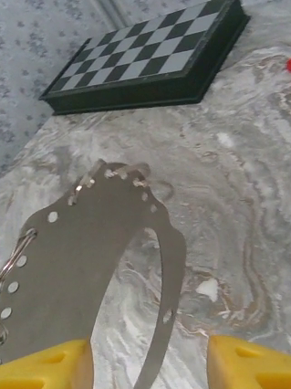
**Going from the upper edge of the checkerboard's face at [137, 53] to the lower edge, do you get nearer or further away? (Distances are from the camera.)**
nearer

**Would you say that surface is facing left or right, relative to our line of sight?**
left

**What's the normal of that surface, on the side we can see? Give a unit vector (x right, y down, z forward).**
[-0.51, -0.60, -0.62]

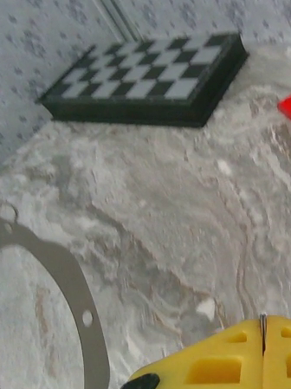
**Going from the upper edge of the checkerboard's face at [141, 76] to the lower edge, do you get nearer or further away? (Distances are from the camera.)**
nearer

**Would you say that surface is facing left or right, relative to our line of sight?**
left

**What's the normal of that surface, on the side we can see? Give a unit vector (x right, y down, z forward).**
[-0.51, -0.59, -0.62]

